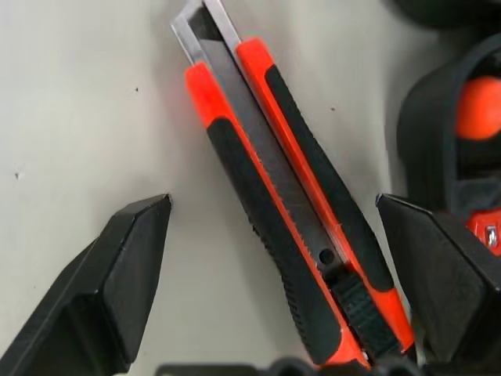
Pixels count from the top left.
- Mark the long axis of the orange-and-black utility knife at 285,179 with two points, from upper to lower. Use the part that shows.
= 188,1 and 384,363
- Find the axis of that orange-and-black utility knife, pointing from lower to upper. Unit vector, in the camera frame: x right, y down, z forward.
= x=-0.47, y=-0.88, z=0.01
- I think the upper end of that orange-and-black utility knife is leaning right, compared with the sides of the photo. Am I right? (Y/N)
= N
